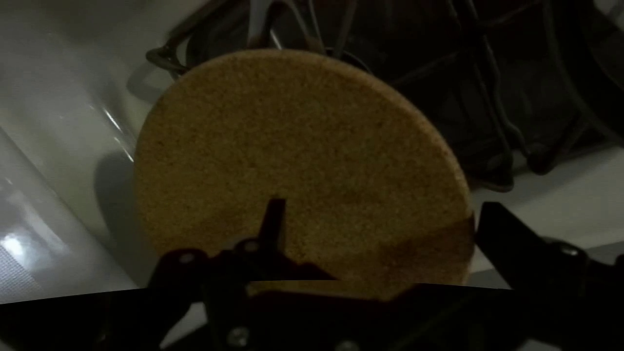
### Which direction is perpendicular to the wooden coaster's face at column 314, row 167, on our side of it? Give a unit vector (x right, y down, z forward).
x=-0.30, y=0.47, z=-0.83

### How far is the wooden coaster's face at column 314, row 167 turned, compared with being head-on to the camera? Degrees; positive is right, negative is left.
-19

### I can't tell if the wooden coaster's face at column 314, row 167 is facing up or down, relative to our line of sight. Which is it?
down

